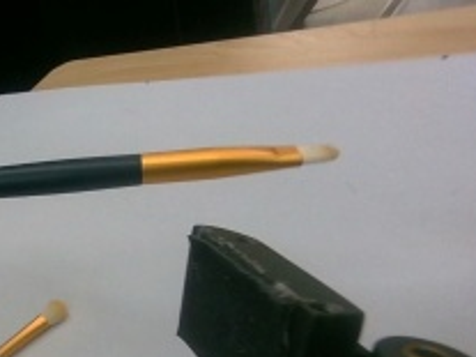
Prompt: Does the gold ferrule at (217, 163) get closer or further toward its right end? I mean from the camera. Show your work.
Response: Ends: right (302, 156); left (141, 169)
Axis, left to right (right, down, forward): [0.92, -0.04, 0.38]
Result: Further

